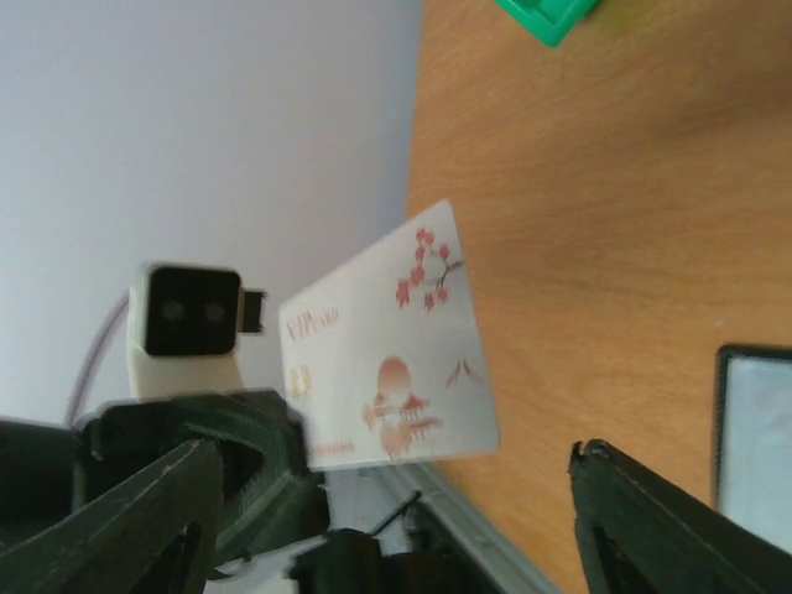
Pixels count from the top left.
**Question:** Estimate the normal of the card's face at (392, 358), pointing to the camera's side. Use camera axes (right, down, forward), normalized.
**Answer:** (-0.77, -0.03, -0.64)

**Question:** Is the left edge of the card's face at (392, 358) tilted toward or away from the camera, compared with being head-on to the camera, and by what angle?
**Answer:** 50 degrees away from the camera

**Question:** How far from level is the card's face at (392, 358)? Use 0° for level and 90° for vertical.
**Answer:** 19 degrees

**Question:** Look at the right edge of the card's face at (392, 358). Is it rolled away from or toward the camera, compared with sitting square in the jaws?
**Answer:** toward the camera

